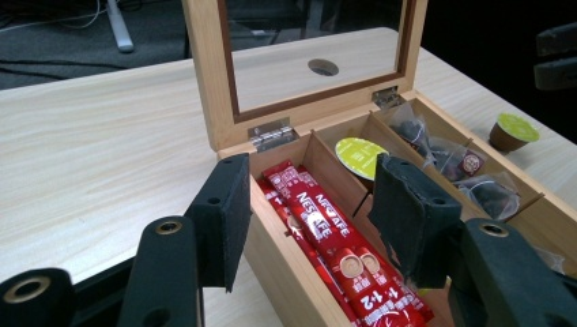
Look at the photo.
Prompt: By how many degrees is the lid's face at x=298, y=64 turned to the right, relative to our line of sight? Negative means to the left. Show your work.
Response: Normal (right, down, forward): (0.58, 0.27, -0.77)
Result: 37

